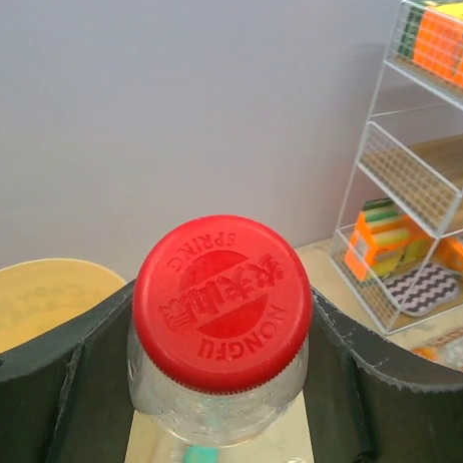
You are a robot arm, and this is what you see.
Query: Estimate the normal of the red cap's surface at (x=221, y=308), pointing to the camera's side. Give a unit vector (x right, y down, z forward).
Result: (0.00, -0.55, -0.83)
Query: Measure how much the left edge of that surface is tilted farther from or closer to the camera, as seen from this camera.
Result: farther from the camera by 1 degree
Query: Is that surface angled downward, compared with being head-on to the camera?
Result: no
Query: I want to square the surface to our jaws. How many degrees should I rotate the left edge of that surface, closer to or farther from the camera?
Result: turn it farther from the camera by 1 degree
